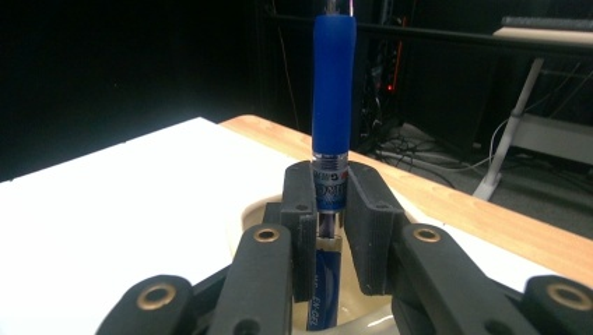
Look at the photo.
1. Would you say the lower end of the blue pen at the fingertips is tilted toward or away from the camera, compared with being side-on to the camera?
Away.
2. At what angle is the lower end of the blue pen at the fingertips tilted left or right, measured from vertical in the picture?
Left by 1 degree.
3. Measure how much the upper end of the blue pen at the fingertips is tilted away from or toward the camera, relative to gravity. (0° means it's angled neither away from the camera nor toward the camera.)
Away by 9 degrees.
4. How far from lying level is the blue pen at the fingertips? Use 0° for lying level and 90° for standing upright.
79 degrees.
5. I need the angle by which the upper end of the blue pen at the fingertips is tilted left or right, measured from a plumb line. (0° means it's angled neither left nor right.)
Left by 6 degrees.
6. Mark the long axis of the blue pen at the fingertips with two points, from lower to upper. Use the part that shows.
(327, 331) and (334, 0)
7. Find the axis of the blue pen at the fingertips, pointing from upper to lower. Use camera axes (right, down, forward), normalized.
(0.02, 0.93, 0.36)
